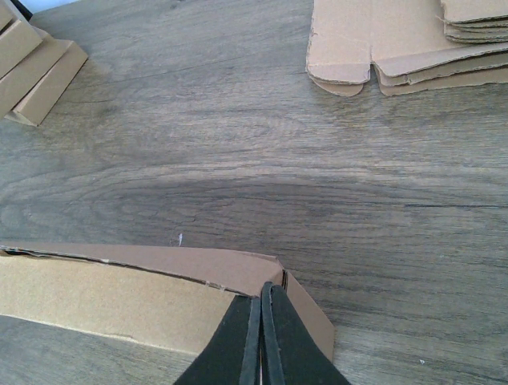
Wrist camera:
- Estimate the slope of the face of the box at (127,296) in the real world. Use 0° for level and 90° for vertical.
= 7 degrees
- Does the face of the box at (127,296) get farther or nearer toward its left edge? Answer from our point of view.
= Farther
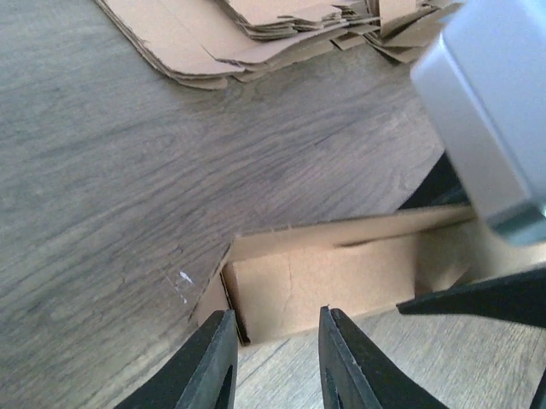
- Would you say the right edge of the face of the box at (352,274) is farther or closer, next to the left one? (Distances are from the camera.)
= Farther
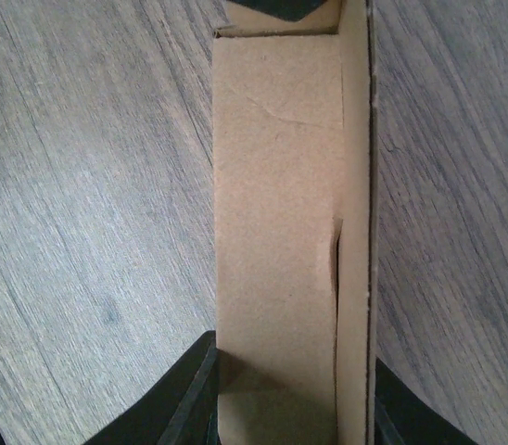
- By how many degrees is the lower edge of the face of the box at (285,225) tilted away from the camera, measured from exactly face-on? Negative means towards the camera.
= -2
